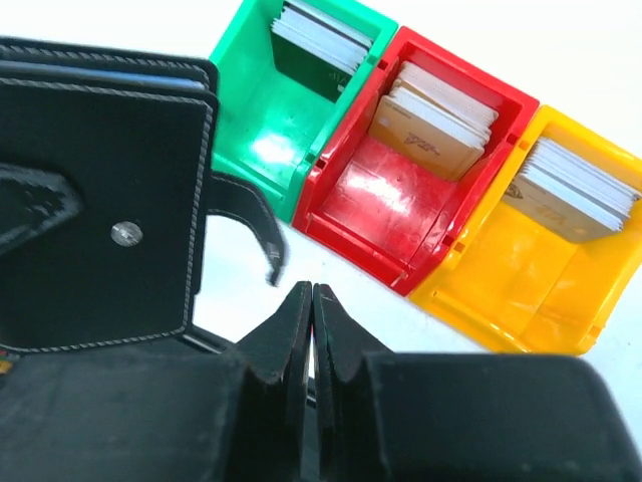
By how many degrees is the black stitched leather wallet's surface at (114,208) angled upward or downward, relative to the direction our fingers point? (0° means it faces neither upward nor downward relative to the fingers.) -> 10 degrees upward
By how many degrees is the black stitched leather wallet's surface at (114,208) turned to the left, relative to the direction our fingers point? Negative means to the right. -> -24
